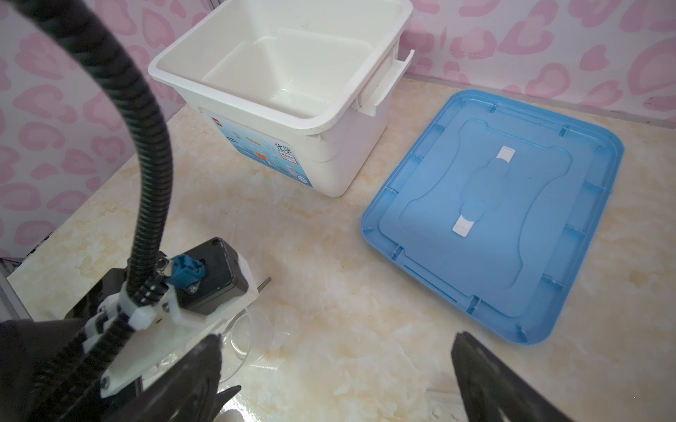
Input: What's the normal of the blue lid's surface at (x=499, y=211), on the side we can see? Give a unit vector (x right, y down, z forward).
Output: x=-0.17, y=-0.48, z=-0.86
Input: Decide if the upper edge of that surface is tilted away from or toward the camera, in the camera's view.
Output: Away from the camera
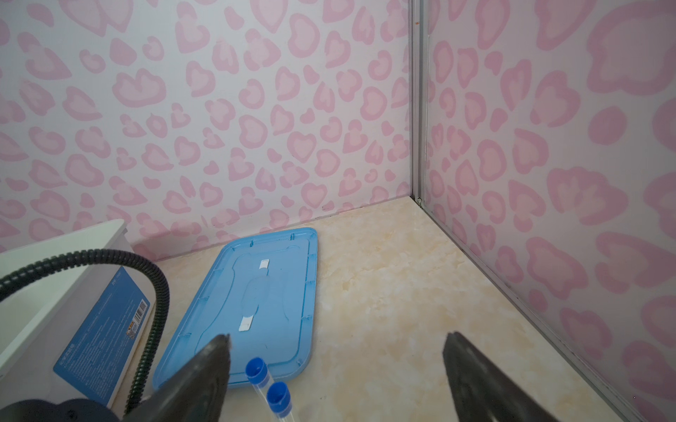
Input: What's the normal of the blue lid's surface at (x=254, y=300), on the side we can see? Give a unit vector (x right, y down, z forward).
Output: x=-0.16, y=-0.84, z=-0.51
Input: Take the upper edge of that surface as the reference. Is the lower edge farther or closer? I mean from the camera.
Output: Closer
